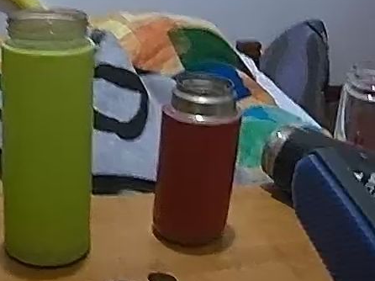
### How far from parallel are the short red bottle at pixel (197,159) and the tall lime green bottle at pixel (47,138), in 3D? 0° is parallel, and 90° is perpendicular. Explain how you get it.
Ends: upper (208,72); lower (184,245)
Axis, lower to upper (right, down, forward): x=0.11, y=-0.94, z=-0.34
Other ends: upper (49,9); lower (46,267)
Other axis, lower to upper: x=0.08, y=-0.92, z=-0.38
Result: 3 degrees

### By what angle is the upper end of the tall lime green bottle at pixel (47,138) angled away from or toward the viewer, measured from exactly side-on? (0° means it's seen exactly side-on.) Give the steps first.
Ends: upper (49,9); lower (46,267)
Axis, lower to upper (right, down, forward): x=0.08, y=-0.92, z=-0.38
Result: toward the viewer by 24 degrees

